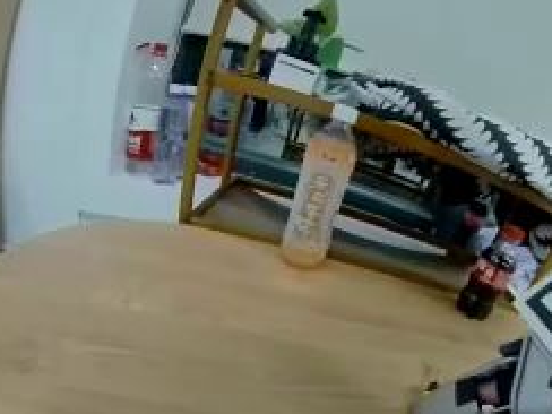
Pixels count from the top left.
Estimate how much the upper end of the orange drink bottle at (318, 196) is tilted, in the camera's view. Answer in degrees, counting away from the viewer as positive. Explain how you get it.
Ends: upper (340, 123); lower (300, 266)
Axis, lower to upper (right, down, forward): (0.21, -0.94, -0.29)
Result: -14
